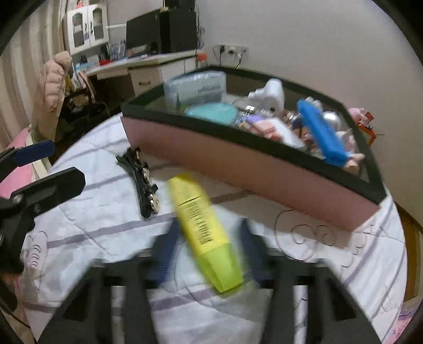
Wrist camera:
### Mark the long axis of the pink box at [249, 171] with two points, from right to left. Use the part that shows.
[371, 225] and [119, 128]

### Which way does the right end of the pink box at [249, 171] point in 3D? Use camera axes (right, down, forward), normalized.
[0.90, 0.34, -0.27]

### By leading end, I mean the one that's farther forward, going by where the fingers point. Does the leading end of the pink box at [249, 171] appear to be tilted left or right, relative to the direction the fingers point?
Left

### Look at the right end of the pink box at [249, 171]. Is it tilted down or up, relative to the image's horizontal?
Down

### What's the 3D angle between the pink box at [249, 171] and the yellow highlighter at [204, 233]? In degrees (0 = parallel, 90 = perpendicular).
39°

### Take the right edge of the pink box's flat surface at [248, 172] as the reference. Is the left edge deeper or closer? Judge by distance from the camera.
Deeper

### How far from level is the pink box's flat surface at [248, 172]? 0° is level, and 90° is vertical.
87°

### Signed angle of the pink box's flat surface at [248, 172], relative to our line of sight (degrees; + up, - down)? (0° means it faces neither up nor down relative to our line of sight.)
-41

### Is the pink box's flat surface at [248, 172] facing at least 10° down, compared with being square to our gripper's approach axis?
Yes

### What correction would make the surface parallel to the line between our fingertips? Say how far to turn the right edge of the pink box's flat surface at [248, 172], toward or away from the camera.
Turn it away from the camera by 27°

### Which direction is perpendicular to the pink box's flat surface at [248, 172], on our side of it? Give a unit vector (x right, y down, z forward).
[-0.44, 0.63, -0.64]

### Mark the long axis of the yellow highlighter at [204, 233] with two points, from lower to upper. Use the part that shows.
[233, 290] and [178, 174]

